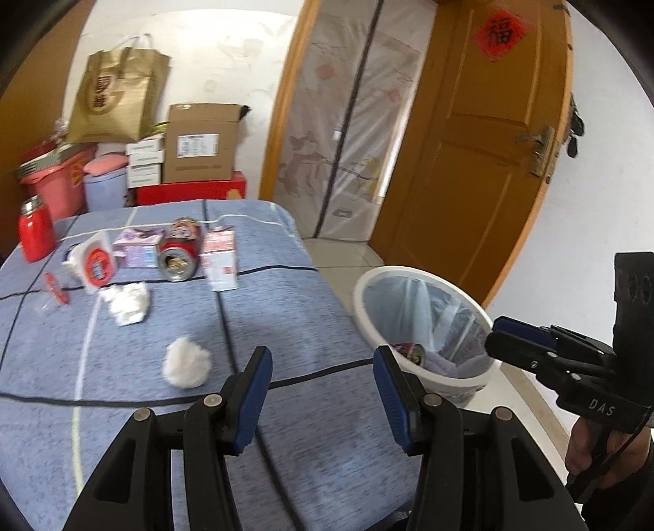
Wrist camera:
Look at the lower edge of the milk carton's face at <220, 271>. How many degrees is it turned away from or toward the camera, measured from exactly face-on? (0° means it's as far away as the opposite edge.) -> Away from the camera by 31°.
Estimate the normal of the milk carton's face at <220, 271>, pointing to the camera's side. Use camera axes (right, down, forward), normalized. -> x=0.33, y=0.50, z=-0.80
